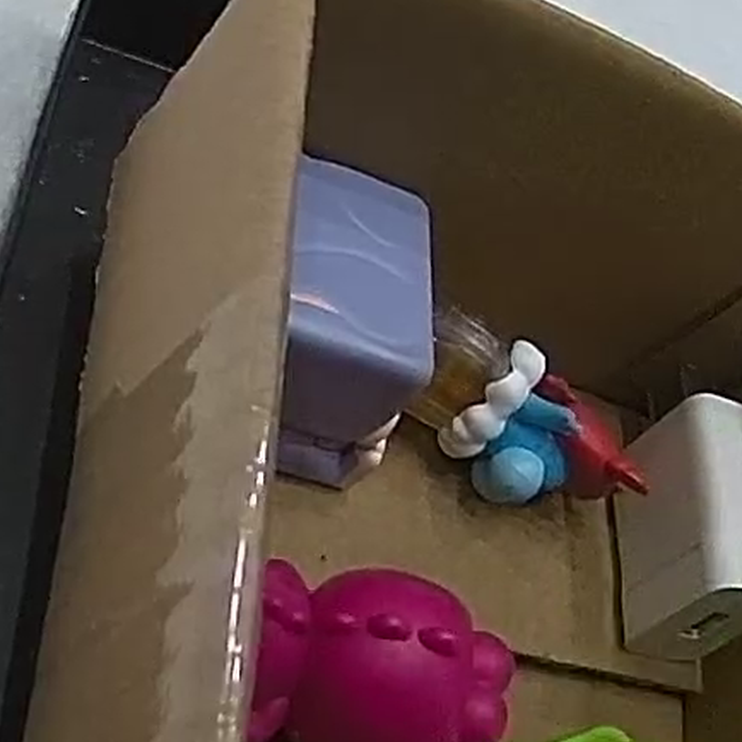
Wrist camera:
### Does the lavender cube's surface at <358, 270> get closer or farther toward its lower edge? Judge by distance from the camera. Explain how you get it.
Normal (right, down, forward): (0.54, -0.42, -0.73)
Result: closer

